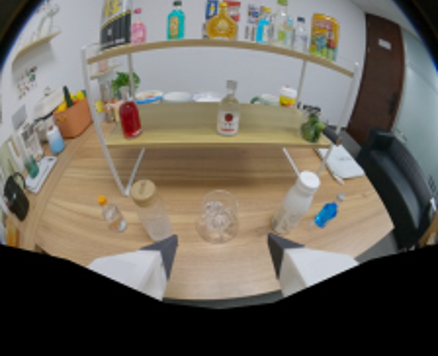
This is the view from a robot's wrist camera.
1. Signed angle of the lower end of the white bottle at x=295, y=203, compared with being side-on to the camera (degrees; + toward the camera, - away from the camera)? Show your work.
Ends: lower x=276, y=232; upper x=313, y=173
Axis, upper to lower (right, down, forward): x=-0.12, y=0.73, z=0.67
Result: -43
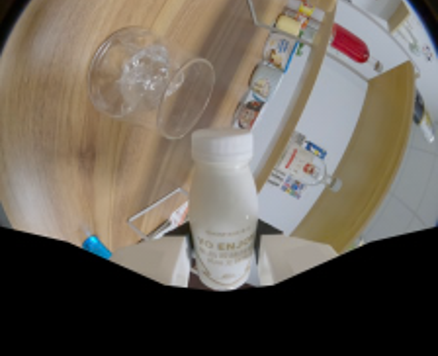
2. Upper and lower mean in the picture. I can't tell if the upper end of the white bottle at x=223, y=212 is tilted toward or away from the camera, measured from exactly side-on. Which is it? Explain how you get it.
Ends: upper x=222, y=130; lower x=223, y=290
Axis, lower to upper (right, down, forward): x=-0.01, y=-0.95, z=-0.30
Result: Toward
